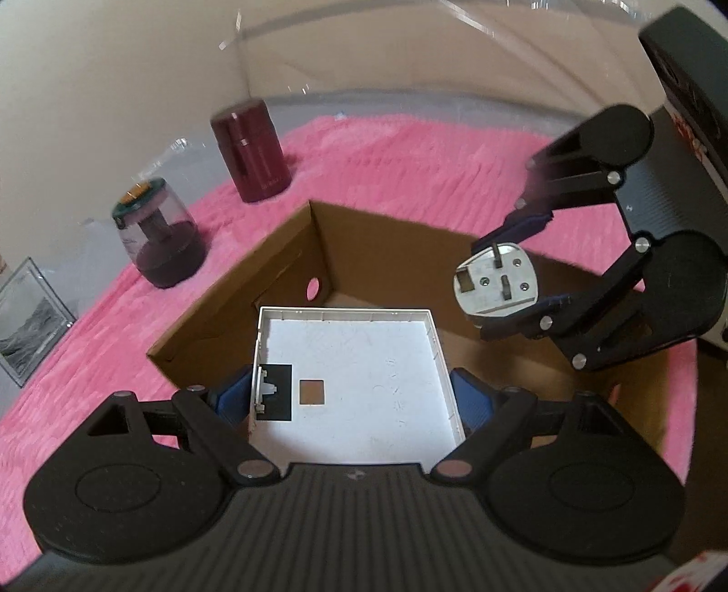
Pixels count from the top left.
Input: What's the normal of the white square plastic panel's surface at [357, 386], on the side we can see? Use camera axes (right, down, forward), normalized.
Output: x=0.09, y=-0.65, z=-0.75
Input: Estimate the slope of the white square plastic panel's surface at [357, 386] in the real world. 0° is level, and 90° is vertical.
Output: 15°.
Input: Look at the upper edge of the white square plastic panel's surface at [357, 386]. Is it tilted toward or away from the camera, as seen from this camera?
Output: Away.
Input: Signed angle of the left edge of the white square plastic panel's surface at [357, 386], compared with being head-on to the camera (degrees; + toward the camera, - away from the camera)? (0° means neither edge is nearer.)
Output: 5
